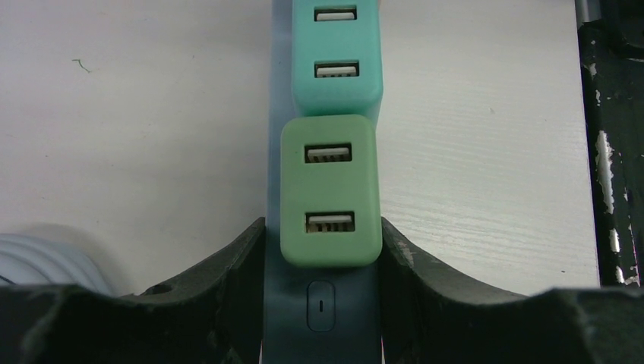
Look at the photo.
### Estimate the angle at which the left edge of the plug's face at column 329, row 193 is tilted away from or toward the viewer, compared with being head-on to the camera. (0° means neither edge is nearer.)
Away from the viewer by 1°

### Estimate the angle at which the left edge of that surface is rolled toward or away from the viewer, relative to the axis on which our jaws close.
Away from the viewer by 1°

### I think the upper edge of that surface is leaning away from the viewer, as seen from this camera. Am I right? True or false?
True

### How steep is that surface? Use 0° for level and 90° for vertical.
7°

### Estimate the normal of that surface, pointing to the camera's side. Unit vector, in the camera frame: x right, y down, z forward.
[-0.04, -0.19, -0.98]

